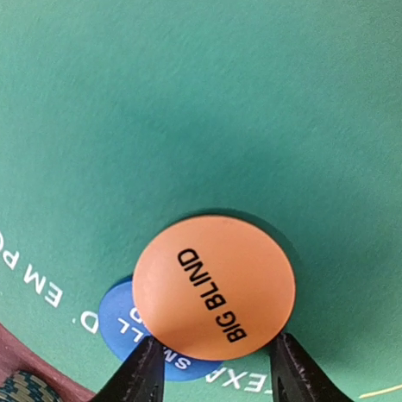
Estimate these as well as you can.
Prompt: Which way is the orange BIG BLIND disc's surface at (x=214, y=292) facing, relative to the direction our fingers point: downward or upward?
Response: Up

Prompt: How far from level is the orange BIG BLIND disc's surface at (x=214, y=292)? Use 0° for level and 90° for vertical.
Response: 6 deg

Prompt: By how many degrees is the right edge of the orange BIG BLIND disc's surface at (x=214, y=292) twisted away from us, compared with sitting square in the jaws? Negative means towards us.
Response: -4

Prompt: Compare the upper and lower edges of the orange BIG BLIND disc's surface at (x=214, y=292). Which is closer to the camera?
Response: The upper edge

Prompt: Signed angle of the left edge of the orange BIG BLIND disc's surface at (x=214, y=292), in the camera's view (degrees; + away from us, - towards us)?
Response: 5

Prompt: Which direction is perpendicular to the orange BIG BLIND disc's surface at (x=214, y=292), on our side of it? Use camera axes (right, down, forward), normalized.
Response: x=-0.13, y=0.15, z=-0.98

